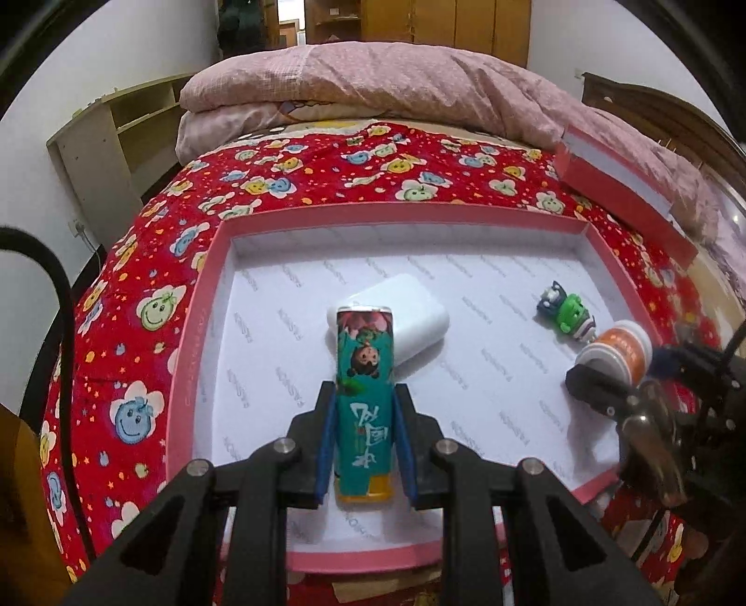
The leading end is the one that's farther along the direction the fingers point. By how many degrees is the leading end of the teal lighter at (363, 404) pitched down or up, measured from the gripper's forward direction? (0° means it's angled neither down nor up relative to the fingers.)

65 degrees up

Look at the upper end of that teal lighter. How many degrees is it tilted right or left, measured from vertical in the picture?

0 degrees

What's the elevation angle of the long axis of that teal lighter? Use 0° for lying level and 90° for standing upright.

22 degrees

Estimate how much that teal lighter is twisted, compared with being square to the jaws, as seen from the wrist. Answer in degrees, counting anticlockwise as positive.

0

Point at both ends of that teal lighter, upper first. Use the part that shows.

(363, 305) and (362, 502)

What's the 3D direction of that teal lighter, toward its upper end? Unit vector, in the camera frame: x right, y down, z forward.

x=0.00, y=-0.98, z=0.22

